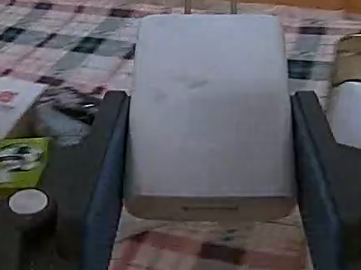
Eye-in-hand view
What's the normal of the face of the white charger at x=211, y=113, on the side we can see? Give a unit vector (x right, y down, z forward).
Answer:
(-0.07, -0.42, -0.91)
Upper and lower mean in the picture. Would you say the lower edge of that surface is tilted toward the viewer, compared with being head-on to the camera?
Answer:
Yes
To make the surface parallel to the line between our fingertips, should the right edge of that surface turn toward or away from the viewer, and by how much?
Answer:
Turn it 2 deg away from the viewer
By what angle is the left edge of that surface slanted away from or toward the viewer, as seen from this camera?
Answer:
1 deg away from the viewer
